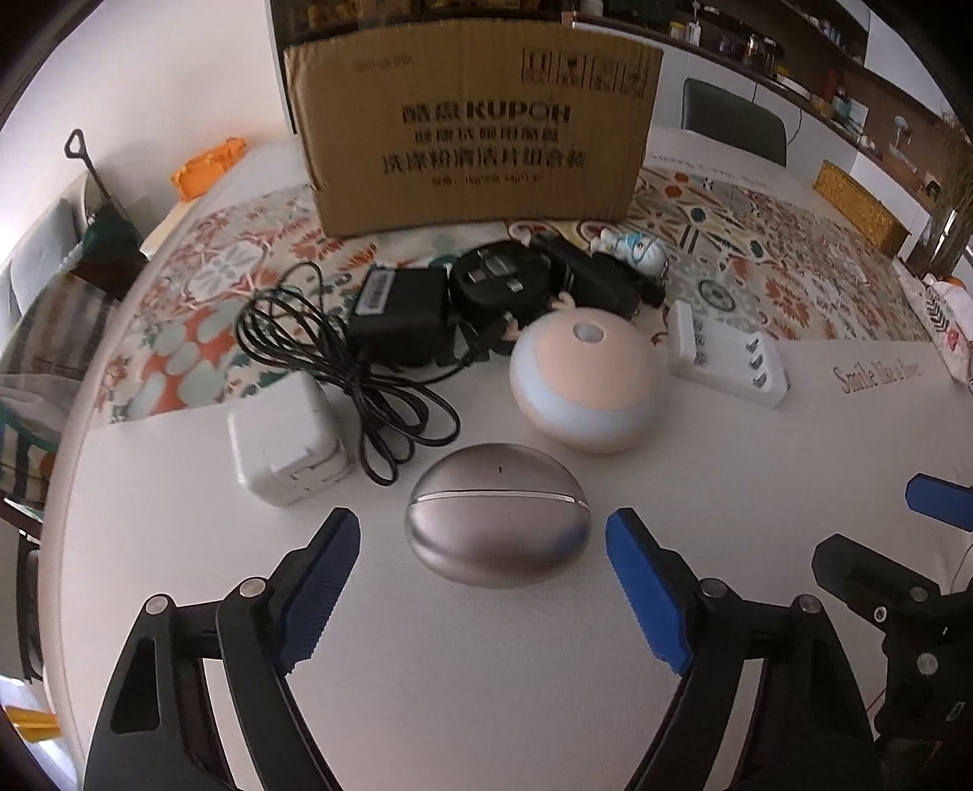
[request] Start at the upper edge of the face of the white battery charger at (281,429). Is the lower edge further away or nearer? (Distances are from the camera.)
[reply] nearer
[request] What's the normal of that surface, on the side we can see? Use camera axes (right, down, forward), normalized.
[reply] [-0.02, -0.54, -0.84]
